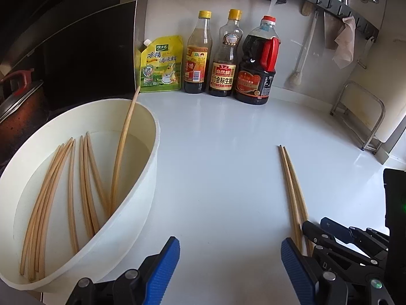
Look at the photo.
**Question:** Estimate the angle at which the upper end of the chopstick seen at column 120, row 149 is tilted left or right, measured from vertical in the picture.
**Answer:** right by 12°

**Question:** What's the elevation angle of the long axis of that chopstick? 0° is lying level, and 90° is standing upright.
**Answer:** 17°

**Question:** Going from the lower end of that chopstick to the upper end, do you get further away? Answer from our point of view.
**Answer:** yes

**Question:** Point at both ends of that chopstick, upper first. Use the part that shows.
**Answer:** column 139, row 86 and column 112, row 215

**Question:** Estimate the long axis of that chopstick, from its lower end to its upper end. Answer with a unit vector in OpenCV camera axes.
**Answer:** (-0.07, -0.83, 0.56)

